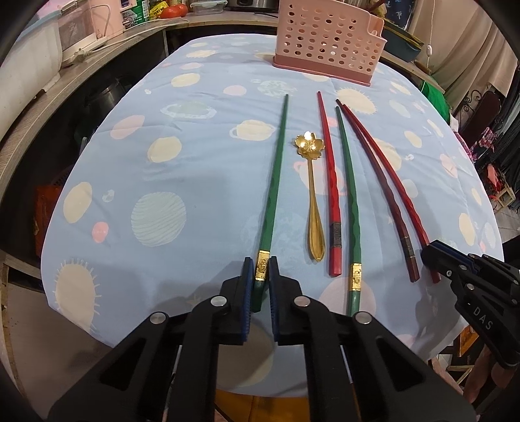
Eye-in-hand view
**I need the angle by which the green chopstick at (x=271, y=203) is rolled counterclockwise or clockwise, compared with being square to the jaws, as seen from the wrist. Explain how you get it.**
Ends: upper (x=286, y=94); lower (x=254, y=312)
Axis, lower to upper (right, down, forward): x=0.16, y=-0.88, z=0.46
Fingers: x=-0.01, y=-0.27, z=0.96
Result: 12° CW

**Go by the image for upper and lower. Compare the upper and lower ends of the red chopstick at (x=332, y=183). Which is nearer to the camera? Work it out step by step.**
Ends: lower (x=335, y=276); upper (x=318, y=91)
Axis, upper to lower (right, down, forward): x=-0.13, y=0.87, z=-0.47
Result: lower

